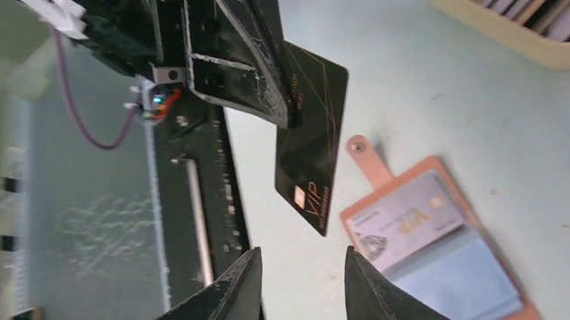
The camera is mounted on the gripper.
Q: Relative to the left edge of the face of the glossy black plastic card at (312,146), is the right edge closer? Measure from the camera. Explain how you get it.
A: Normal (right, down, forward): (-0.86, 0.18, -0.48)
Result: yes
